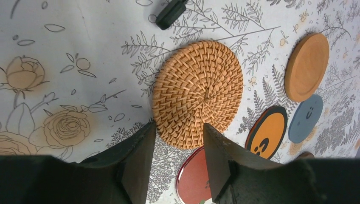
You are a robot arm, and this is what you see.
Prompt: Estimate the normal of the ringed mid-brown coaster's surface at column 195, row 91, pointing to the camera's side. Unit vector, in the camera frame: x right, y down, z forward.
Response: (0.46, 0.28, -0.84)

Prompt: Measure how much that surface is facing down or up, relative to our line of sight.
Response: 16 deg down

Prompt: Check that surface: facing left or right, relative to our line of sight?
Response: Right

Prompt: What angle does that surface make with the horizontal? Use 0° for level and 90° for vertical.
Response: 2 deg

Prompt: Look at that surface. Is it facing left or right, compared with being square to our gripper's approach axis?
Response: Right

